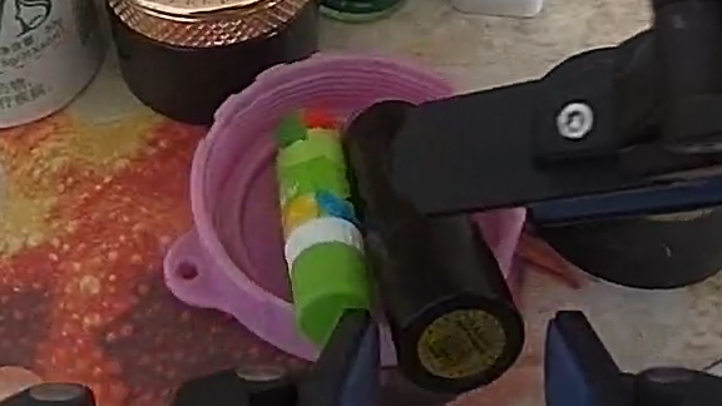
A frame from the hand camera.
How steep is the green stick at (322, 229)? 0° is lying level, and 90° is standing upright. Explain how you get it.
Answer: Ends: upper (311, 109); lower (335, 348)
Axis, lower to upper (right, down, forward): x=-0.09, y=-0.59, z=0.80
Up: x=0.04, y=-0.55, z=-0.83
Result: 20 degrees
